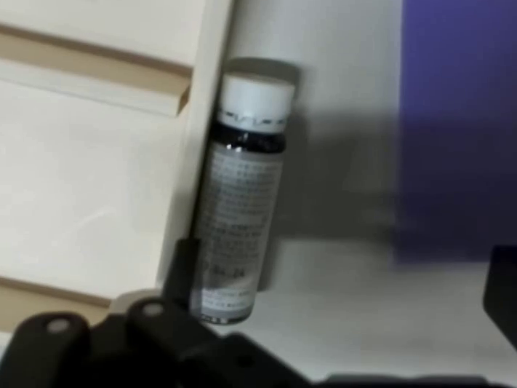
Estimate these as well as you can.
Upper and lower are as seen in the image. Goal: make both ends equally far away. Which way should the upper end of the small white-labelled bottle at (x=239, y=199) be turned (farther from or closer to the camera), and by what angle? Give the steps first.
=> Ends: upper (x=256, y=74); lower (x=221, y=324)
Axis, lower to upper (right, down, forward): x=0.14, y=-0.95, z=-0.28
Result: turn it farther from the camera by 18 degrees
